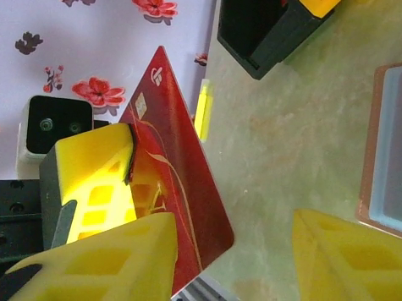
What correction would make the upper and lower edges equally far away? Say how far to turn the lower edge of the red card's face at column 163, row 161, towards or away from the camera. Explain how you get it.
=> Normal (right, down, forward): x=-0.84, y=-0.02, z=-0.54
Result: Turn it 2 degrees away from the camera
